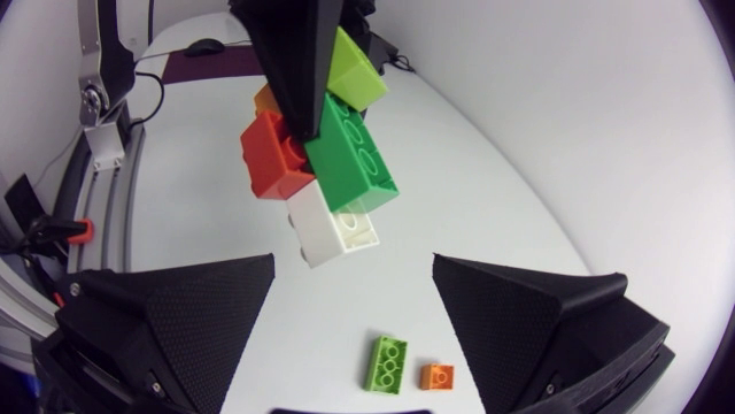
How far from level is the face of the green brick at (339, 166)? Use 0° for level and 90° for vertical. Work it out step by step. Normal (right, down, forward): [-0.35, -0.06, -0.93]
Up: [0.33, -0.62, -0.72]
Result: 54°
